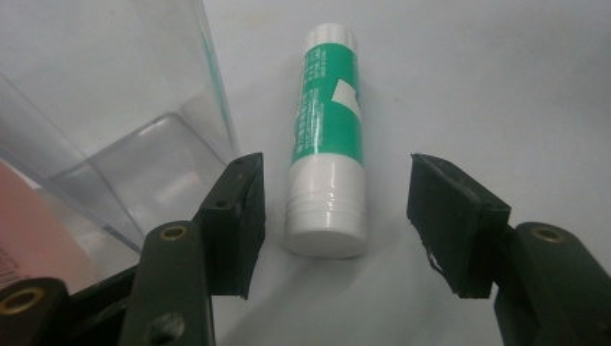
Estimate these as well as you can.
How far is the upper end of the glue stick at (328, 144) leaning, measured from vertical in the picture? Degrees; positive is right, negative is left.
2
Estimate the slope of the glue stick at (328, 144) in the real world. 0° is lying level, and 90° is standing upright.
1°.
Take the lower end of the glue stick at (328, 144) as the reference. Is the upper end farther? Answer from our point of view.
Yes.
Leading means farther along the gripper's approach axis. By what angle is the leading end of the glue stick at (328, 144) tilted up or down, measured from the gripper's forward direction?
41° up.
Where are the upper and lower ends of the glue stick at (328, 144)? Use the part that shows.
(332, 25) and (323, 257)
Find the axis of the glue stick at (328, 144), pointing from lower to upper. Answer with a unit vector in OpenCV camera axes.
(0.07, -0.85, 0.52)
